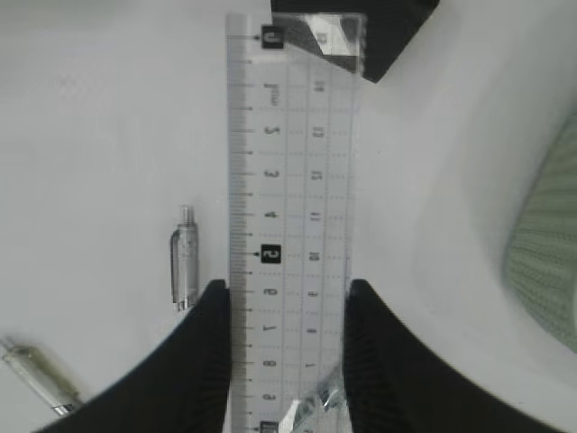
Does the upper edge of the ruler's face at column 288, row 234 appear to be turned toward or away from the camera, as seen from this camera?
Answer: Toward
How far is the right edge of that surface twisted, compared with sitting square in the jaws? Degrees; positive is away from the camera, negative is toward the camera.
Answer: -1
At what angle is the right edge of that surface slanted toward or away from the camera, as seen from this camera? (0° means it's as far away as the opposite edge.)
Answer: Away by 1°
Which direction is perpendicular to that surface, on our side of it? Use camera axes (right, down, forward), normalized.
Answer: [0.01, 0.24, -0.97]
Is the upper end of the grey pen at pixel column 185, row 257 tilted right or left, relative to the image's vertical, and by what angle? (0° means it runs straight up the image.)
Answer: 0°
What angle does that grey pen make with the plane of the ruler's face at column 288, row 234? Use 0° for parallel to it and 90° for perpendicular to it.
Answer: 12°
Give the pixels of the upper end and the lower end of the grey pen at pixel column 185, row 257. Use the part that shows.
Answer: column 185, row 206 and column 185, row 310
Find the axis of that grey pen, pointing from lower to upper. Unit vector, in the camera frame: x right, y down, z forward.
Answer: [0.00, -1.00, -0.03]
